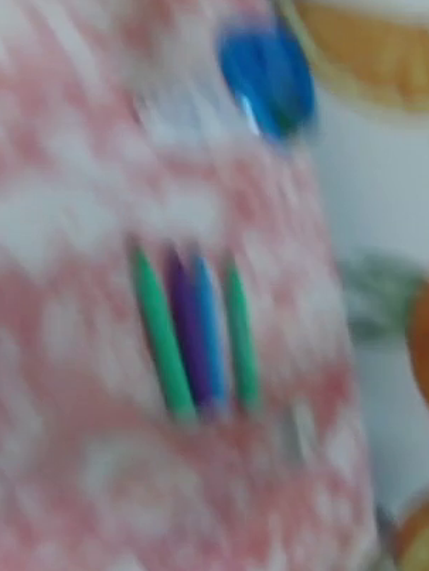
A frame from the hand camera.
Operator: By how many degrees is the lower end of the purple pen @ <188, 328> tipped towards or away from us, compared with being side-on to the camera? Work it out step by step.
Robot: Ends: lower <203, 408>; upper <172, 249>
Axis, upper to lower (right, down, forward): (0.19, 0.98, -0.08)
Result: 1° towards
